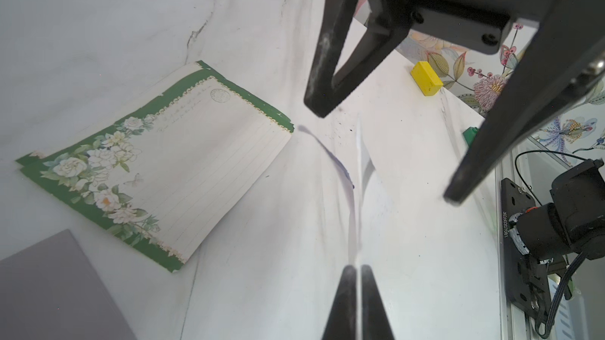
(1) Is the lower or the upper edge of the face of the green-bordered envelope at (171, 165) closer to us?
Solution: lower
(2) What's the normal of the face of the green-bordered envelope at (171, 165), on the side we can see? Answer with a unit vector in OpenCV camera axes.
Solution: (0.27, -0.47, -0.84)
